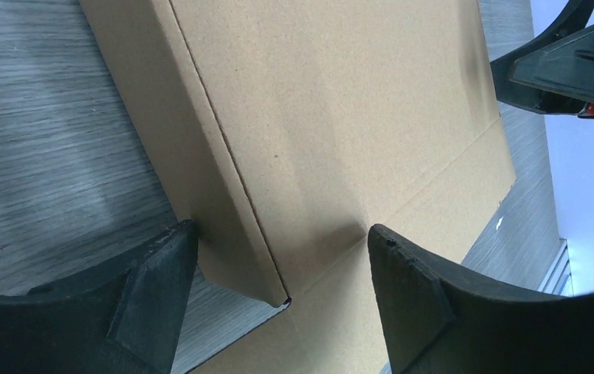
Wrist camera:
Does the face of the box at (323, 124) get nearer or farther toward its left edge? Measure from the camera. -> Nearer.
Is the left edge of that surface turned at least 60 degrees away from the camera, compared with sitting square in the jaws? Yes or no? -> No.
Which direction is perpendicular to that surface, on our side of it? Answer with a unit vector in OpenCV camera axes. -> (0.66, -0.06, -0.75)
